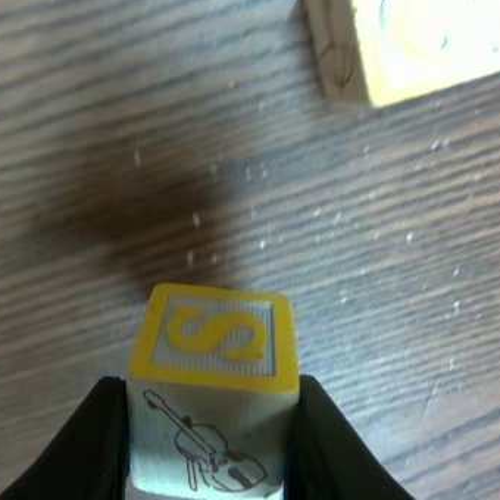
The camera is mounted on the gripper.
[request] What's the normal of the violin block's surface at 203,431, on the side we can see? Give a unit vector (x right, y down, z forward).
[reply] x=0.01, y=0.37, z=-0.93
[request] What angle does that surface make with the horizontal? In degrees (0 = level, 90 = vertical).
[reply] 9 degrees
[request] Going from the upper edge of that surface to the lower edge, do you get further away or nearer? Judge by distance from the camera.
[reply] Further away
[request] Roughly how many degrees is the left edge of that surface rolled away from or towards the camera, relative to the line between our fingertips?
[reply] Away from the camera by 6 degrees
